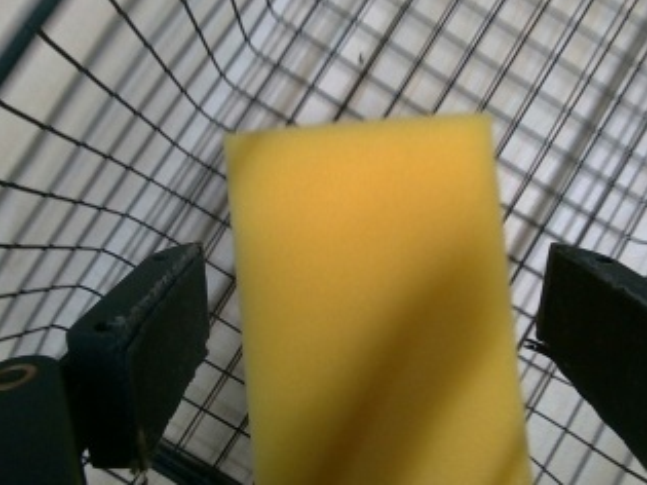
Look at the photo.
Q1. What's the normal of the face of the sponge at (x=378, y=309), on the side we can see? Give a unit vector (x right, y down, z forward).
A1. x=0.04, y=-0.07, z=-1.00

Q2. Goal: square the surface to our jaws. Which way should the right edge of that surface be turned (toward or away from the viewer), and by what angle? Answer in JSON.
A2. {"turn": "toward", "degrees": 4}

